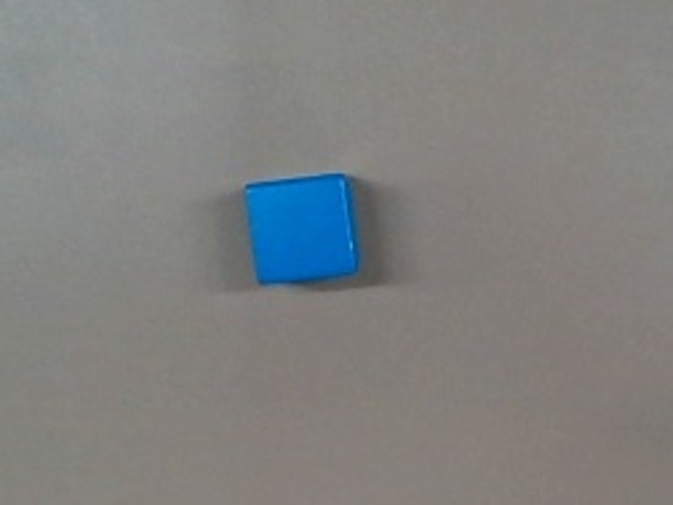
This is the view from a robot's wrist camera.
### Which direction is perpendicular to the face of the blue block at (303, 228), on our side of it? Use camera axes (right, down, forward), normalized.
[-0.11, 0.02, -0.99]

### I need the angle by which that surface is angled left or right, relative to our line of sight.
8 degrees left.

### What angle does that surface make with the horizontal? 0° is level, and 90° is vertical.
3 degrees.

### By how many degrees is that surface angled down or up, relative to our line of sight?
0 degrees.

